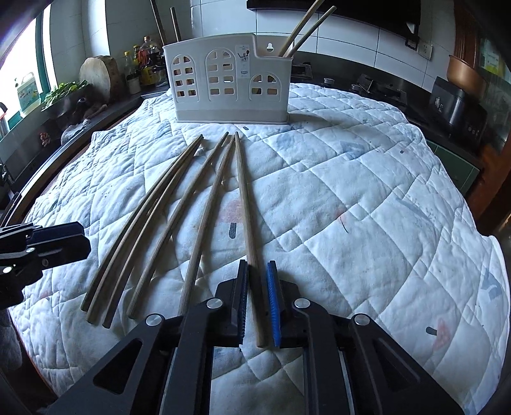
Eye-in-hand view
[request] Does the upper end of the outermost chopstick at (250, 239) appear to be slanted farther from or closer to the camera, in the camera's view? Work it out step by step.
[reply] Ends: upper (236, 131); lower (265, 346)
Axis, lower to upper (right, down, forward): x=-0.13, y=-0.74, z=0.66
Result: farther
